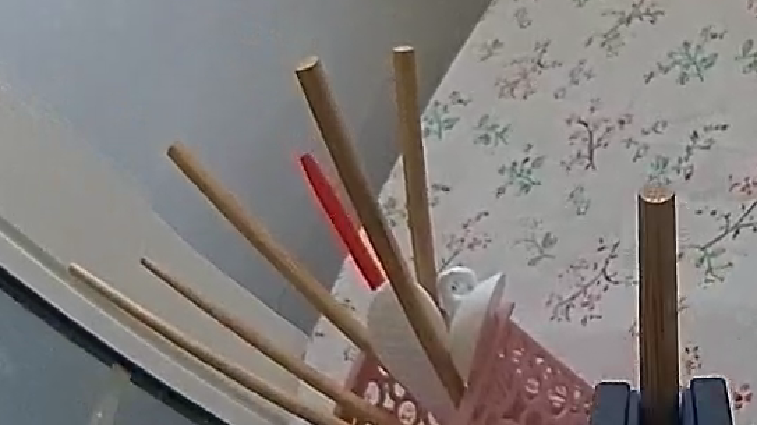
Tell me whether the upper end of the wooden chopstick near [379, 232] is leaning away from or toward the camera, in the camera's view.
toward
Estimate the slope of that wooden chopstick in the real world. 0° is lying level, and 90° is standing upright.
69 degrees
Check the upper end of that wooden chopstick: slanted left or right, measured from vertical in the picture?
left
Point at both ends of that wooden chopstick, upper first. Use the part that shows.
[303, 62] and [464, 398]
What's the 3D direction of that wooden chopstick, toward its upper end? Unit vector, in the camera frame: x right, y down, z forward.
[-0.37, -0.78, -0.49]
